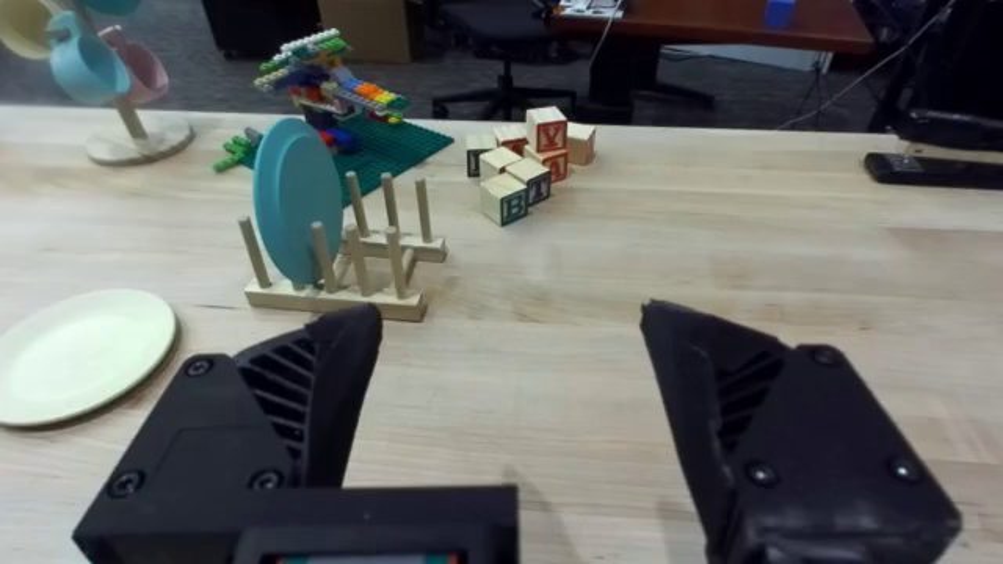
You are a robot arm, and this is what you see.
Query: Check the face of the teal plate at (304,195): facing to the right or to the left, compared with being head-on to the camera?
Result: Right.
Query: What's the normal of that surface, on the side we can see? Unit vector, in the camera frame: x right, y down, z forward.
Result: (0.98, -0.04, -0.19)
